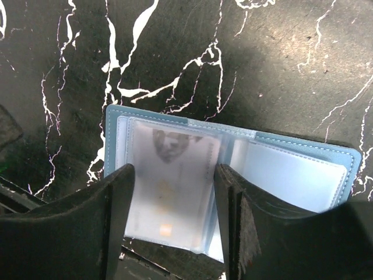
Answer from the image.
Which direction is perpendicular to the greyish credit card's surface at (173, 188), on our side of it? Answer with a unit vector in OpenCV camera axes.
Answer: x=-0.18, y=0.30, z=-0.94
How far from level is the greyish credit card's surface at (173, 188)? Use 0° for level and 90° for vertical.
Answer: 3 degrees
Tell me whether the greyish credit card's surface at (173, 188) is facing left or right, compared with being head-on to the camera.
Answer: left
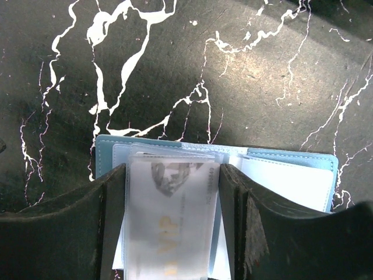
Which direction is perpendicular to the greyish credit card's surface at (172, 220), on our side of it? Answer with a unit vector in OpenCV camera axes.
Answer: x=0.09, y=0.18, z=-0.98
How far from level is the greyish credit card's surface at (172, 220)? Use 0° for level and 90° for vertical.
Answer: 9 degrees
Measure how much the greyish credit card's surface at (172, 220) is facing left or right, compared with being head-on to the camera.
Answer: 2 degrees right
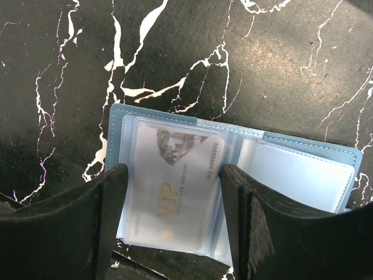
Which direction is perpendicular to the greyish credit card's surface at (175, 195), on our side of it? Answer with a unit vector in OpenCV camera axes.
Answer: x=-0.05, y=0.28, z=-0.96
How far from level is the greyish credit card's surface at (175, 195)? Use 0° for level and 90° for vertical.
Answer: 5 degrees
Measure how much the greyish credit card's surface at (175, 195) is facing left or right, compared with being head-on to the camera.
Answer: 6 degrees left
